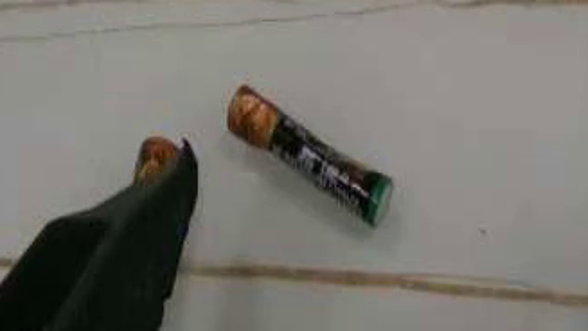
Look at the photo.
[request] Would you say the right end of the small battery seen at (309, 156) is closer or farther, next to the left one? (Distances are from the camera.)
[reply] closer
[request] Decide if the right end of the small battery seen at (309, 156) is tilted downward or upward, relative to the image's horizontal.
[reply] down
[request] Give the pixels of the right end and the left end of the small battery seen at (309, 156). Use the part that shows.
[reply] (387, 208) and (230, 102)
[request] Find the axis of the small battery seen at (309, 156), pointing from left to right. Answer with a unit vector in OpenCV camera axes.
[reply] x=0.80, y=0.42, z=-0.42
